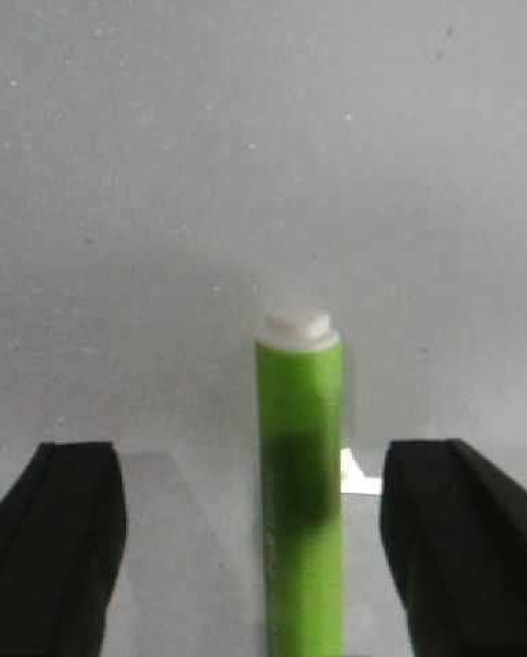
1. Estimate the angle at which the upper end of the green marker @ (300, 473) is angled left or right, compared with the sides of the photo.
left by 1°
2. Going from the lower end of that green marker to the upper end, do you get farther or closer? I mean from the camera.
closer
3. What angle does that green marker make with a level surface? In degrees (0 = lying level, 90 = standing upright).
0°
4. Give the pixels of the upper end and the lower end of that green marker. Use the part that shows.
(297, 311) and (303, 656)
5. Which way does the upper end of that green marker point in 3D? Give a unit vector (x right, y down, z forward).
x=-0.02, y=-0.97, z=-0.22
